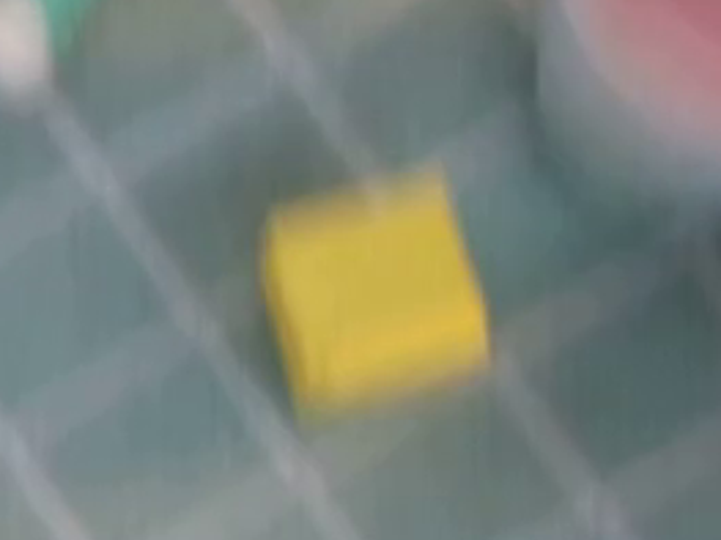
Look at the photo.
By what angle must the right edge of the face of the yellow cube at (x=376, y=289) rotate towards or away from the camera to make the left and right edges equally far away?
Turn it 4 deg towards the camera.
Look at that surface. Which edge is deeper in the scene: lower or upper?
Upper.
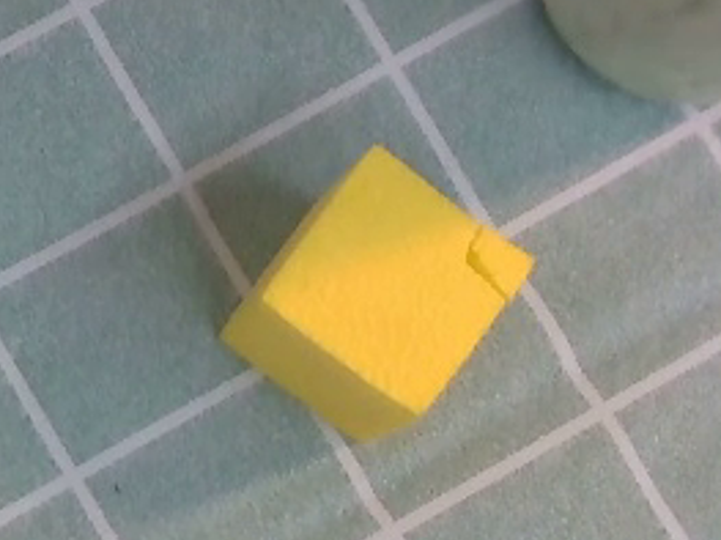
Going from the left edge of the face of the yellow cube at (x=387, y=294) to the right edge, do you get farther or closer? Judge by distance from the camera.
Farther.
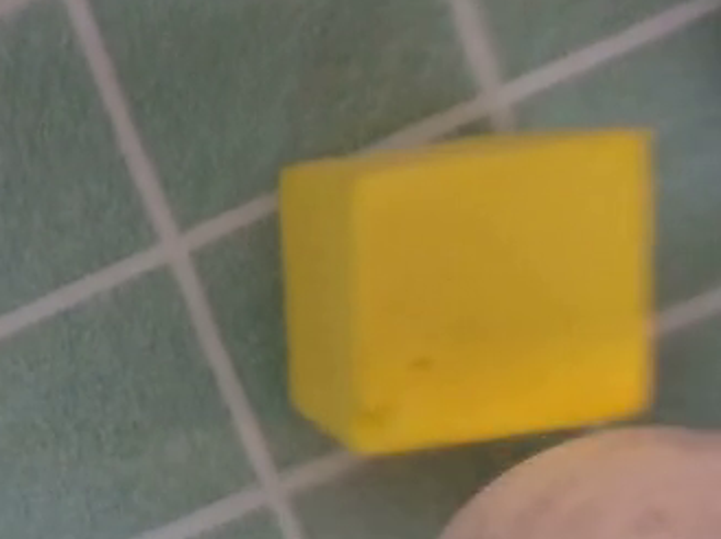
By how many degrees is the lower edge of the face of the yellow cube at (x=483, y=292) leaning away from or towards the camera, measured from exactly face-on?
5 deg away.
